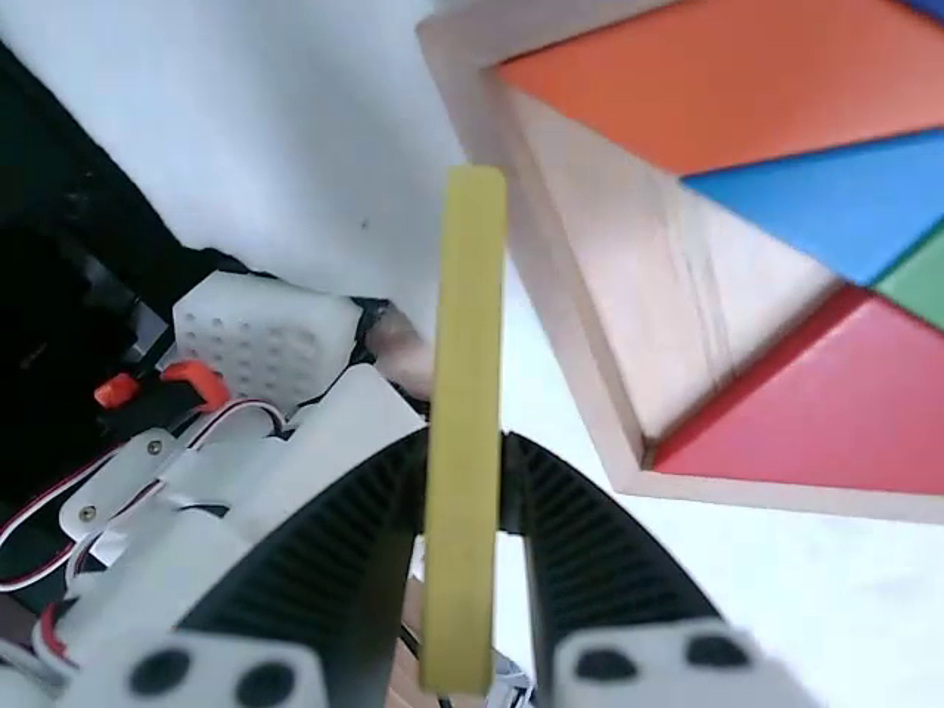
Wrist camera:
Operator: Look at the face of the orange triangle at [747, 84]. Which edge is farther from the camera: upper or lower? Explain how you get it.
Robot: Normal (right, down, forward): x=-0.41, y=0.62, z=-0.67
Result: The lower edge.
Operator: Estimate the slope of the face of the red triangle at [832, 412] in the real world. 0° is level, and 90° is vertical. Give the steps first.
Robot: Normal (right, down, forward): x=-0.37, y=0.62, z=-0.69
Up: x=-0.41, y=0.63, z=-0.67
Result: 3 deg.
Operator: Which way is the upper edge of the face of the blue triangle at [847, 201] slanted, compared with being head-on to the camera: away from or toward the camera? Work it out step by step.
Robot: Normal (right, down, forward): x=-0.40, y=0.60, z=-0.69
Result: Toward the camera.
